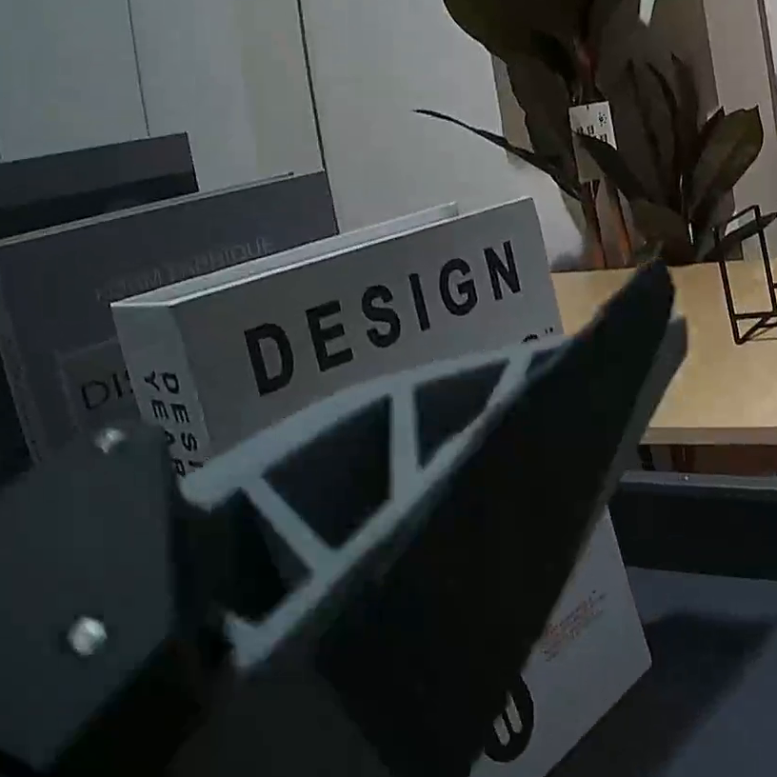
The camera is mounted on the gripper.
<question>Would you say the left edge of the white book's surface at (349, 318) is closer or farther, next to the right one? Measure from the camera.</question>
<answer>closer</answer>
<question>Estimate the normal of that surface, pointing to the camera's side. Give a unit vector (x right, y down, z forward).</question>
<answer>[0.60, 0.02, -0.80]</answer>
